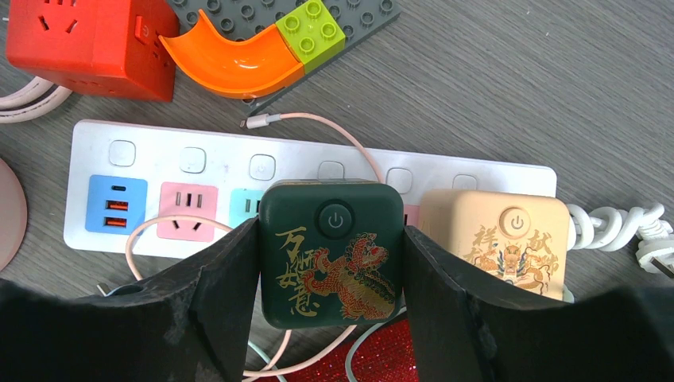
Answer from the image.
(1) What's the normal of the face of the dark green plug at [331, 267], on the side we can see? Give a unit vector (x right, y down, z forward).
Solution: (0.14, 0.04, -0.99)
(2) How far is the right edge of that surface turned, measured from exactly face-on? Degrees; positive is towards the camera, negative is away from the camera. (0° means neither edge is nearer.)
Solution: -8
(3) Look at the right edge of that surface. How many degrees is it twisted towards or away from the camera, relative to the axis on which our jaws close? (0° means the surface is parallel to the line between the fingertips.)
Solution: 8 degrees away from the camera.
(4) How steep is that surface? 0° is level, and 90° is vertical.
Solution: 6 degrees.
